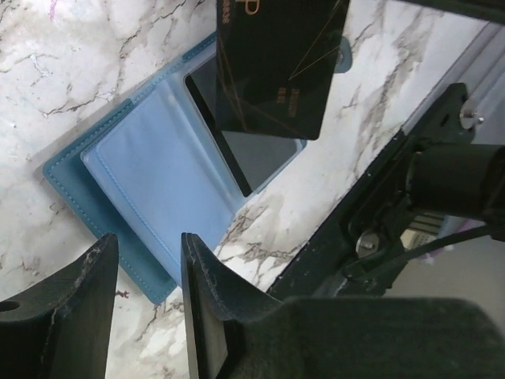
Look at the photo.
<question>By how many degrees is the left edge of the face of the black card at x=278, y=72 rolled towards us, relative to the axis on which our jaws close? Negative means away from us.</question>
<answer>-21</answer>
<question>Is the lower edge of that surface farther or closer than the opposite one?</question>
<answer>Farther.</answer>
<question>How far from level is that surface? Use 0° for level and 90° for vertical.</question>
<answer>56°.</answer>
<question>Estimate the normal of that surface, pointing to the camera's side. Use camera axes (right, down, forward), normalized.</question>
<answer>[-0.18, 0.59, -0.78]</answer>
